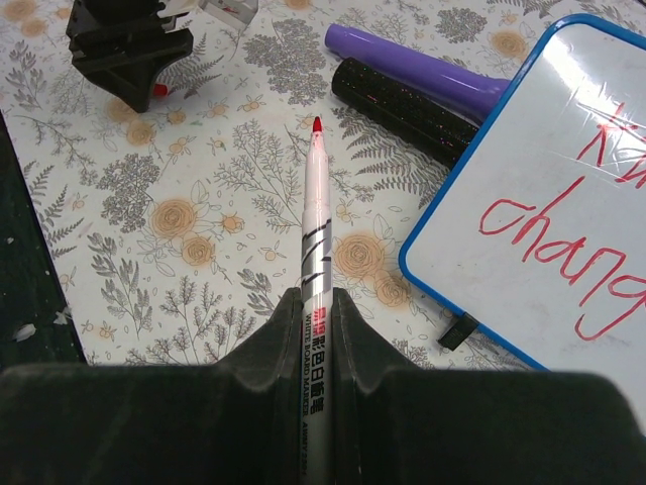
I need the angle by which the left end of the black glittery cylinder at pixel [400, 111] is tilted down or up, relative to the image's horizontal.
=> 31 degrees up
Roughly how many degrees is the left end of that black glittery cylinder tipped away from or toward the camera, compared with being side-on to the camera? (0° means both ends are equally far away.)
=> 18 degrees away from the camera
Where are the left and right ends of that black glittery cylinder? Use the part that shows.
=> [335, 73] and [465, 150]
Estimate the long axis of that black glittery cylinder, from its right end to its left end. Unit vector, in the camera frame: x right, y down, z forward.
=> x=-0.77, y=-0.58, z=0.27
